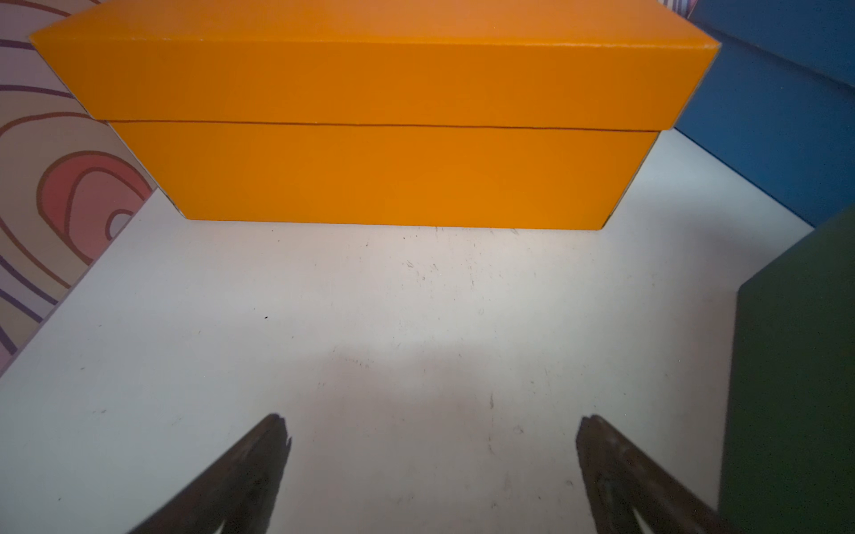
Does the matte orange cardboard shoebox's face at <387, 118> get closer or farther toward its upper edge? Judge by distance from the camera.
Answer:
Closer.
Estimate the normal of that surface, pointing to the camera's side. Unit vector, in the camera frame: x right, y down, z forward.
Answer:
[-0.03, 0.80, -0.60]
